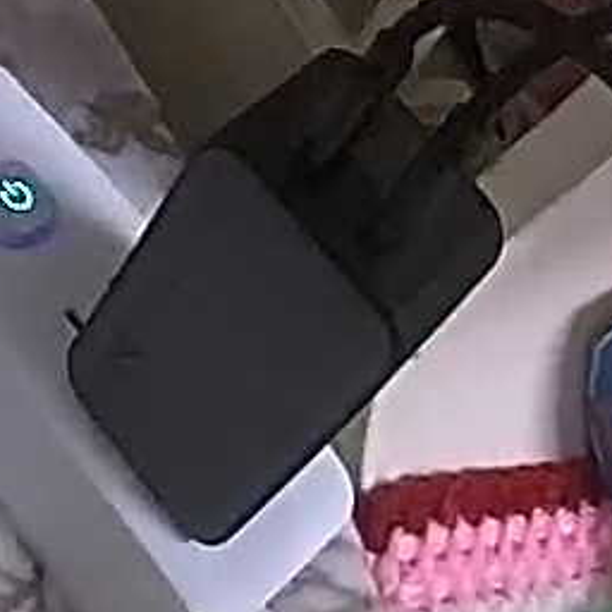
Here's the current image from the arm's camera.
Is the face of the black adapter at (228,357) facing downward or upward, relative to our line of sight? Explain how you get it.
Normal (right, down, forward): (-0.52, 0.47, -0.72)
Result: downward
